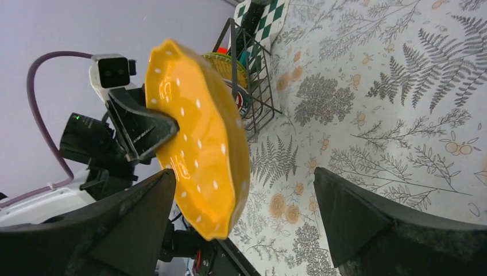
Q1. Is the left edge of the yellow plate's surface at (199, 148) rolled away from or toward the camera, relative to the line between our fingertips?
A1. Away

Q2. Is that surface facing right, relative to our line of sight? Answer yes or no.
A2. No

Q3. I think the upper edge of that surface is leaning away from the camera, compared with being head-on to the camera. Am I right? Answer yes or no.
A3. No

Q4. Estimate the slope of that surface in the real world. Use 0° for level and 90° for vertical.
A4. 30 deg

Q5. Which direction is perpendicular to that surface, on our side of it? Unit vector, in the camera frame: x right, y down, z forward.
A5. x=-0.79, y=0.24, z=-0.56

